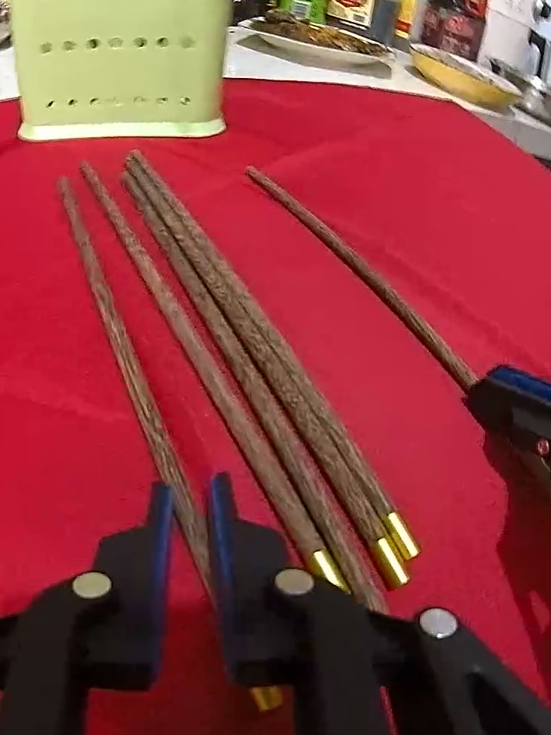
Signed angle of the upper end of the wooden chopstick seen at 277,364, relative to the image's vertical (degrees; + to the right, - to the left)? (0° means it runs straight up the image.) -33
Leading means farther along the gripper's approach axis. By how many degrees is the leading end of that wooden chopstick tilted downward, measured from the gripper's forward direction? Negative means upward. -39
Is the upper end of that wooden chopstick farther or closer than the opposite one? Farther
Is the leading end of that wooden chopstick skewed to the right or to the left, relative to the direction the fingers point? To the left
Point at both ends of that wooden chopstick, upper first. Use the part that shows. 130,155 and 407,581
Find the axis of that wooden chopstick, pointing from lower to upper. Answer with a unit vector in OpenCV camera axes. [-0.48, -0.74, 0.48]
